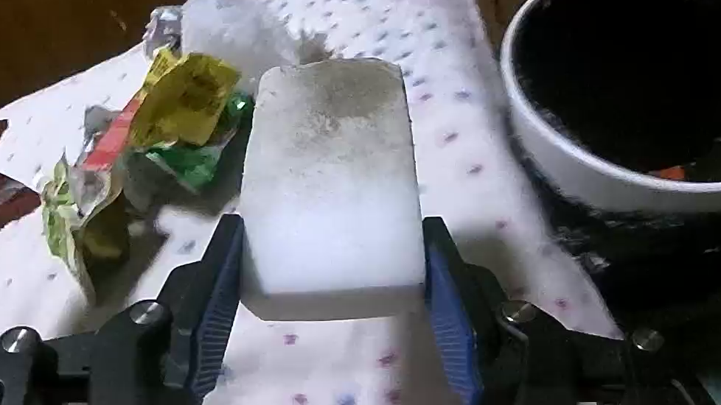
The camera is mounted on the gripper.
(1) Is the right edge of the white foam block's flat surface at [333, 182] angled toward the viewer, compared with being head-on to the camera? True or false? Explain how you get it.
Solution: Normal (right, down, forward): [-0.14, -0.46, -0.88]
Result: True
